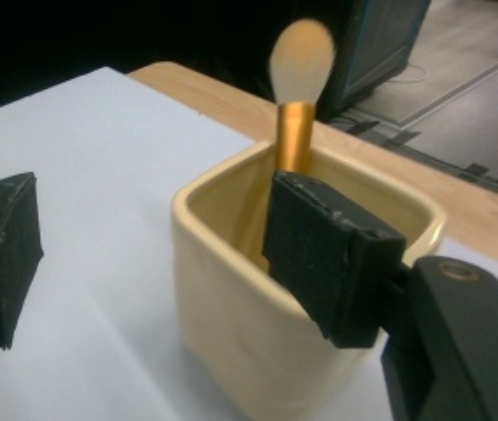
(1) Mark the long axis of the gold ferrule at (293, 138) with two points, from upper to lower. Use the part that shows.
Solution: (297, 102) and (290, 172)
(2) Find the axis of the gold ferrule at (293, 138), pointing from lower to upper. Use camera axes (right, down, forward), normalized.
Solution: (0.08, -0.99, -0.15)
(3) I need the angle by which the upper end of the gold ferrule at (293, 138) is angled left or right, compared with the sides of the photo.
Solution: 6 degrees right.
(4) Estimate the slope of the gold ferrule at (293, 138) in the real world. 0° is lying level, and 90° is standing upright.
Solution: 56 degrees.
